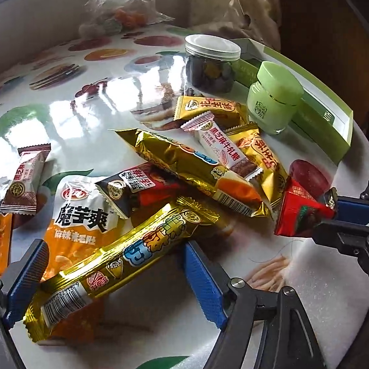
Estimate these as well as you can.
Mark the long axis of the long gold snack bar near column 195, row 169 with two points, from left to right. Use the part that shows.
column 116, row 129 and column 269, row 215
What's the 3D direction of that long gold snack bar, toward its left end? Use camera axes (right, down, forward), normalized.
(-0.86, -0.49, 0.13)
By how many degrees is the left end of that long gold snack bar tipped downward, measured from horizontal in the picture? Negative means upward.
-29
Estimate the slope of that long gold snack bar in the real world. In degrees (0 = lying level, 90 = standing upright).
2 deg
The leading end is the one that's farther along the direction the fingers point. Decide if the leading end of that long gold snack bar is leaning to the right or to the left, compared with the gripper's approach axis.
to the left
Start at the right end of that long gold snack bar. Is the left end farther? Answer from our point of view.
yes
